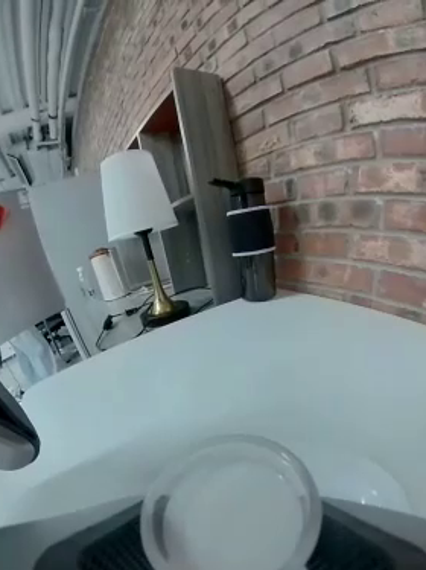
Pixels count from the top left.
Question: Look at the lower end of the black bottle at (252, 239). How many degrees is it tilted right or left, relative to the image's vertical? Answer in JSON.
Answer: {"direction": "right", "degrees": 9}

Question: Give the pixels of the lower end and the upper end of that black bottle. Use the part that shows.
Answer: (261, 300) and (242, 174)

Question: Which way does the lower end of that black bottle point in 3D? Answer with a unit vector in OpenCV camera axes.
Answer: [0.21, 0.96, 0.19]

